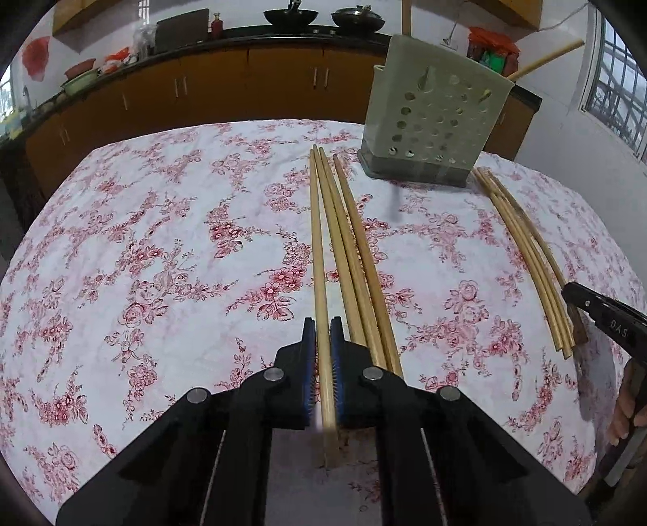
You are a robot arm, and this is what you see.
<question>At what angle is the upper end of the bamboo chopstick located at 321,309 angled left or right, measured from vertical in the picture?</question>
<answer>left by 4°</answer>
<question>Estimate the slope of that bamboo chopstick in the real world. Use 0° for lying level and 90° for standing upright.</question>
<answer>2°</answer>
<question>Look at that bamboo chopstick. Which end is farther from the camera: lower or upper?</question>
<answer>the upper end</answer>
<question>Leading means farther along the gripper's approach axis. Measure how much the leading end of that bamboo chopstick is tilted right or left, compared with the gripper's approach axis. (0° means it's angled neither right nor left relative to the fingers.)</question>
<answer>left by 4°</answer>
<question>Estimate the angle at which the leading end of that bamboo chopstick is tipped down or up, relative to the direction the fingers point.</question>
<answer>up by 35°</answer>
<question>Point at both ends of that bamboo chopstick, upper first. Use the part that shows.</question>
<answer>311,150 and 331,466</answer>
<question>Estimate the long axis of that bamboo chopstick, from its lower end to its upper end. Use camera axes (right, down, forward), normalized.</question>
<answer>[-0.06, -0.77, 0.64]</answer>
